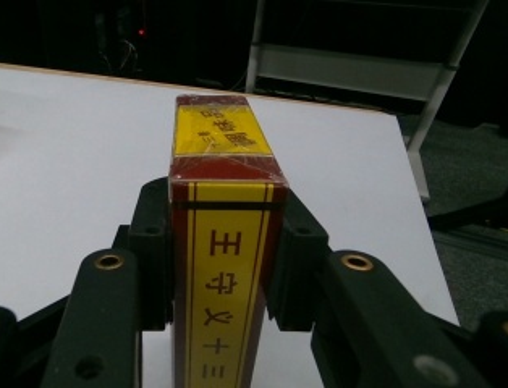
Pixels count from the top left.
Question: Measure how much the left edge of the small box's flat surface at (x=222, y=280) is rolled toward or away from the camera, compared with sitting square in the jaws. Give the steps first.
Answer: Normal (right, down, forward): (0.20, 0.39, -0.90)
Line between the fingertips: (0.98, 0.00, 0.22)
Result: 0 deg

